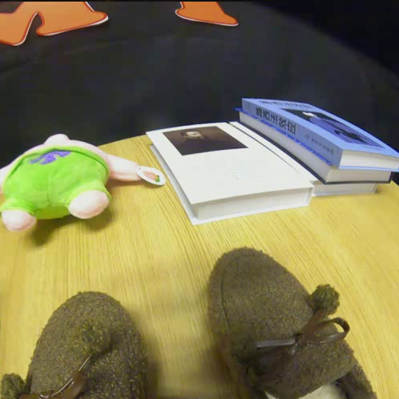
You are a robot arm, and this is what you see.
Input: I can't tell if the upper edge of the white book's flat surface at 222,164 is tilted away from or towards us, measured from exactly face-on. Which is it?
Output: away
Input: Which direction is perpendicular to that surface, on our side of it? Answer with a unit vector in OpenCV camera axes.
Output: (-0.04, -0.78, -0.63)
